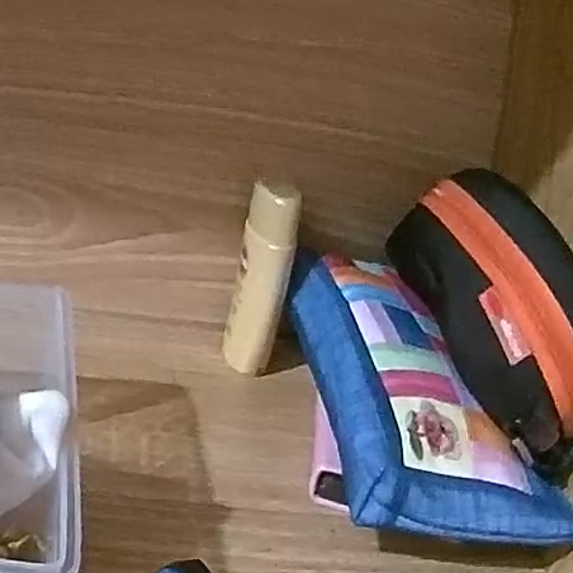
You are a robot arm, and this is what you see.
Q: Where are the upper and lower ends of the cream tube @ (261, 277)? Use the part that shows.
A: (279, 182) and (240, 372)
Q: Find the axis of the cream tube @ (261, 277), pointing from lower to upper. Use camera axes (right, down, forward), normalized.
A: x=0.22, y=-0.88, z=-0.41
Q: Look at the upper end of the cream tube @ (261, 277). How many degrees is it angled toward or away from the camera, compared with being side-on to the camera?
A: toward the camera by 24°
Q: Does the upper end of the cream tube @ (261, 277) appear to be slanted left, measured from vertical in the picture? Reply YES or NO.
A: NO
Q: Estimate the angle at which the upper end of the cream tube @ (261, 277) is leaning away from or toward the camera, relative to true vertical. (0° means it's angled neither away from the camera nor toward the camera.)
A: toward the camera by 1°
